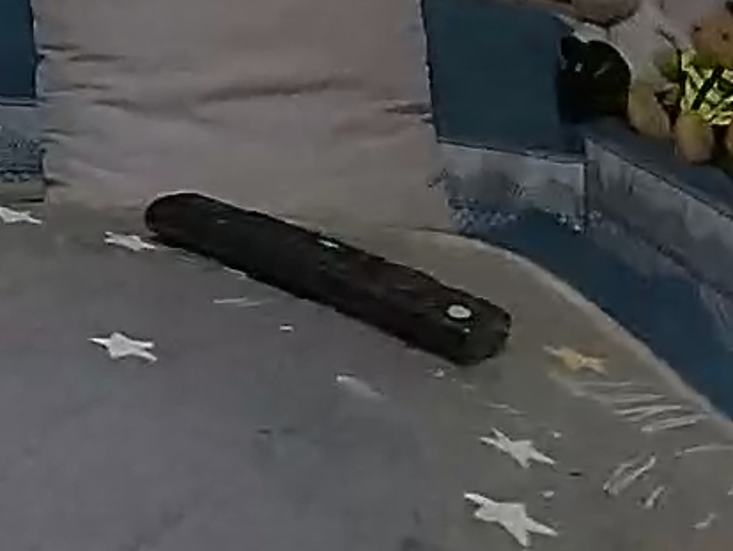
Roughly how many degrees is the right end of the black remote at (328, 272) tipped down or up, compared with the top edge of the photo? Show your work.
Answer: Ends: right (504, 348); left (147, 205)
Result: 22° down.
